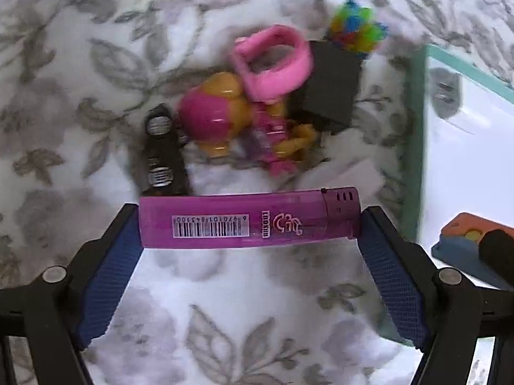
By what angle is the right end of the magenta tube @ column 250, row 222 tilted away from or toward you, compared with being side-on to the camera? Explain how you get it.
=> Ends: right column 360, row 210; left column 139, row 225
Axis, left to right (right, down, forward): [0.99, -0.07, 0.11]
Result: 5 degrees away
